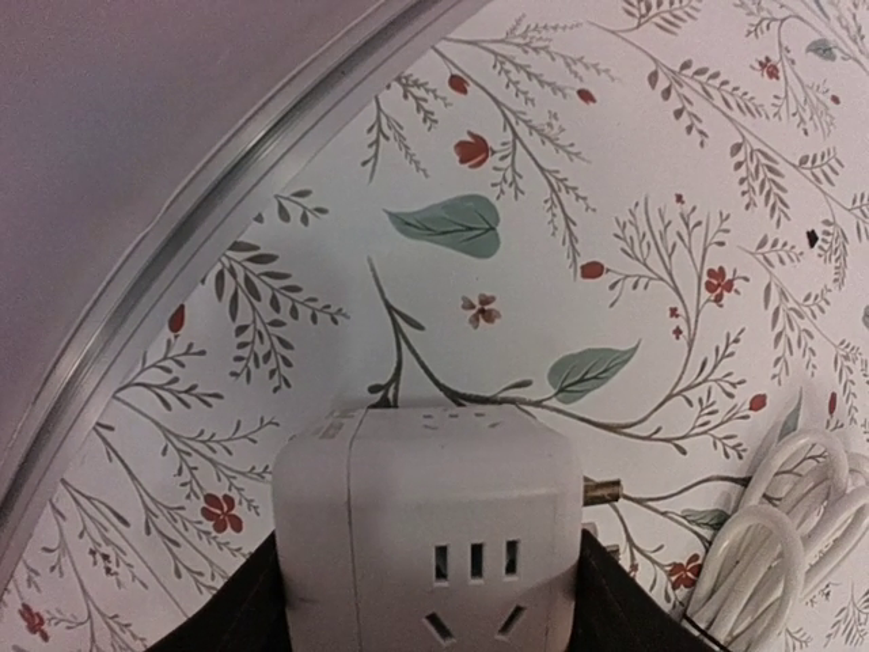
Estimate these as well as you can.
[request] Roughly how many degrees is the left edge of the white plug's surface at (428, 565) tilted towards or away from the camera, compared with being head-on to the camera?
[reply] Towards the camera by 3 deg
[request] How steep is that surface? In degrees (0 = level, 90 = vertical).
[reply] 1 deg
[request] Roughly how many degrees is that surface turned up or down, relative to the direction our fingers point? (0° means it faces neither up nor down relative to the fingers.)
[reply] Up by 28 deg
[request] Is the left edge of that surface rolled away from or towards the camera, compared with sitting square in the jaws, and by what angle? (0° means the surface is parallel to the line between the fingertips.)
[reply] Towards the camera by 3 deg
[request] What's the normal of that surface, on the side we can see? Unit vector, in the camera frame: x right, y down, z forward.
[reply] [0.05, -0.04, -1.00]
